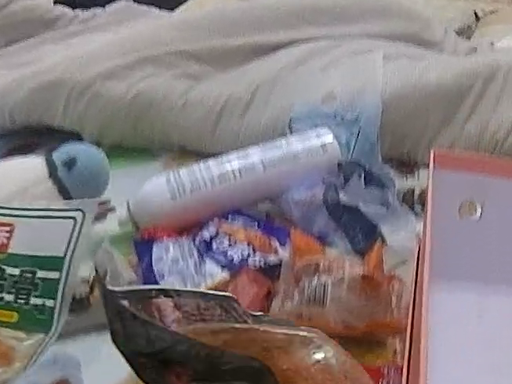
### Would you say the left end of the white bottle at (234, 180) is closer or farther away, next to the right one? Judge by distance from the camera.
Closer.

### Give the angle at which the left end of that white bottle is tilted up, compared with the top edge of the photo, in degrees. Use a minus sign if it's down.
-20

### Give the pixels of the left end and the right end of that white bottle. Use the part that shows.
(130, 219) and (339, 145)

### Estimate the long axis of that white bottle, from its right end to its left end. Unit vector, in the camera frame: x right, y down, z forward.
x=-0.93, y=0.33, z=-0.17

